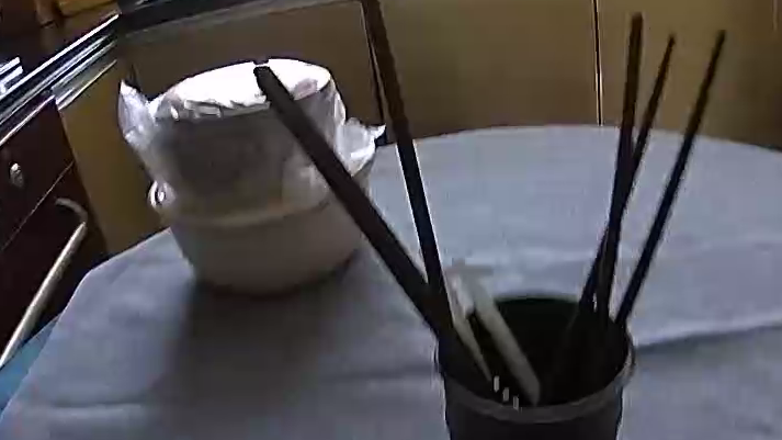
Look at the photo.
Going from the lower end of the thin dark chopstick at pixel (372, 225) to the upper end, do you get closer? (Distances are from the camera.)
Yes
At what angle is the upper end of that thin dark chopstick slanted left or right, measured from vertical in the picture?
35° left
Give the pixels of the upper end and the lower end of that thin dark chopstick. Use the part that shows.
(256, 66) and (484, 388)
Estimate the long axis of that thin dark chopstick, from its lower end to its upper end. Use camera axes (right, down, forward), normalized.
[-0.56, -0.81, -0.18]
